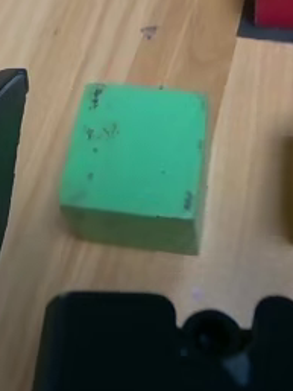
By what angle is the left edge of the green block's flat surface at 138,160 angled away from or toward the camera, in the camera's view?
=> 8 degrees away from the camera
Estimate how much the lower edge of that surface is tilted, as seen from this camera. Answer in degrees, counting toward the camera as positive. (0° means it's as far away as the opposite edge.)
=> 24
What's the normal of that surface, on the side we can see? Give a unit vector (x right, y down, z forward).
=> [-0.11, -0.36, -0.93]
